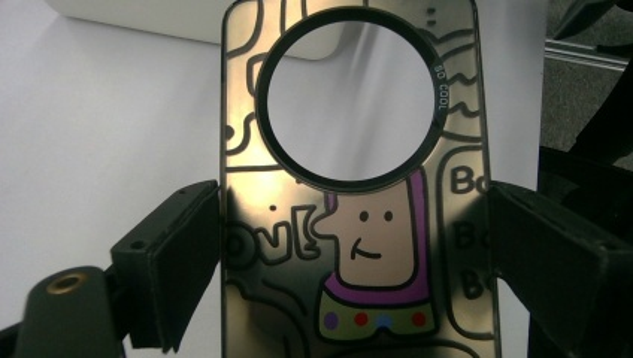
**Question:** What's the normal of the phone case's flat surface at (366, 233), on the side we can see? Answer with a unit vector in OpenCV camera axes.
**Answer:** x=-0.06, y=-0.13, z=-0.99

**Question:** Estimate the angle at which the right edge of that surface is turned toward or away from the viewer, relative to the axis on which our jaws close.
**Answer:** 3° toward.

